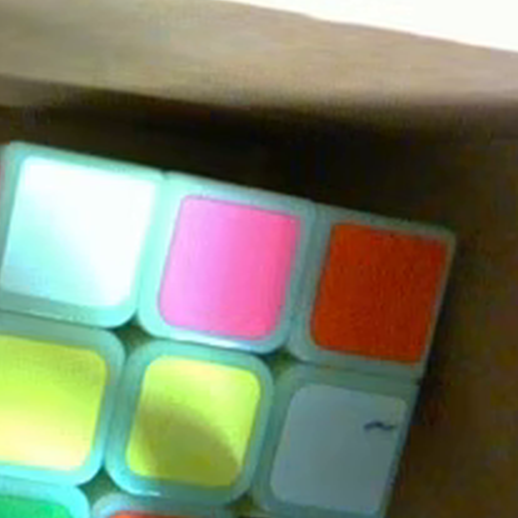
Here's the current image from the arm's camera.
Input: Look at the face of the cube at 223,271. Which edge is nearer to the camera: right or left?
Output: left
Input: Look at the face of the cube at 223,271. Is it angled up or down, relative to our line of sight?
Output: down
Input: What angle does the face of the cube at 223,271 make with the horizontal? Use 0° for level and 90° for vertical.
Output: 4 deg
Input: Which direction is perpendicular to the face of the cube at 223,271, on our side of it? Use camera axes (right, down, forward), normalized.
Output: x=0.45, y=0.17, z=-0.88
